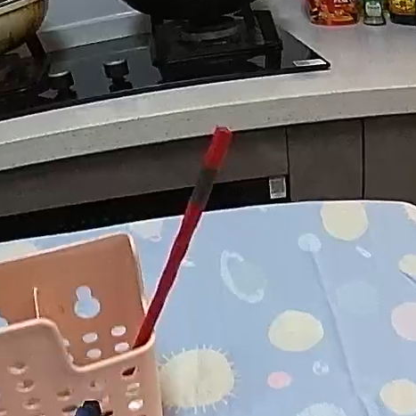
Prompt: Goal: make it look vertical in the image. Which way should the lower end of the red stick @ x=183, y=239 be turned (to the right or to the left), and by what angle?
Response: Turn it 22 degrees right

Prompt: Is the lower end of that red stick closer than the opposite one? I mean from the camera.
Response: No

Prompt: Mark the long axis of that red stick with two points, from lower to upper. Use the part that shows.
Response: x=137, y=349 and x=225, y=127

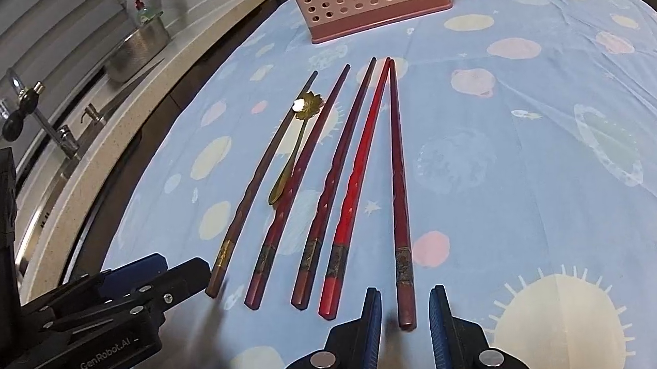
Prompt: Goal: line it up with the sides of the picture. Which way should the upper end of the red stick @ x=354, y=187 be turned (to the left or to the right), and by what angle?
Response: Turn it 13 degrees left

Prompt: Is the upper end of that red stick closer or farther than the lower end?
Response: Farther

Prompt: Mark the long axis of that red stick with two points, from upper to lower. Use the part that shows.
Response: x=389, y=58 and x=326, y=319

